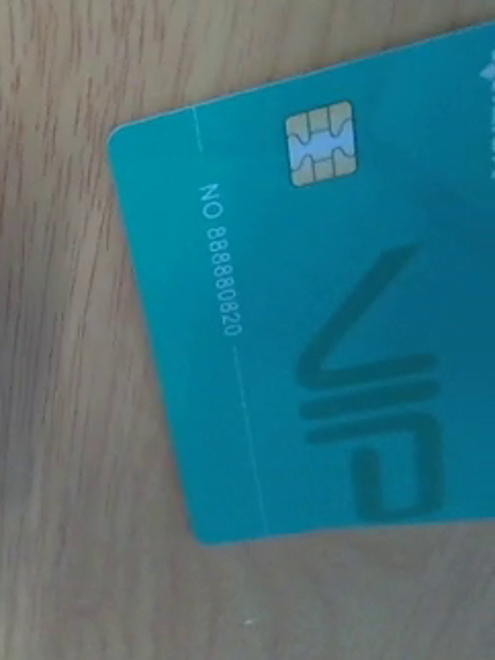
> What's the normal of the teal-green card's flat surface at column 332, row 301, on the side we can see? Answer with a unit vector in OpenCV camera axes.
x=0.28, y=0.56, z=-0.78
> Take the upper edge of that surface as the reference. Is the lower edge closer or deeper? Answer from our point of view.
Deeper.
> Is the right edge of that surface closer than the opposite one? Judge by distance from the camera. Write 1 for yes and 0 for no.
0
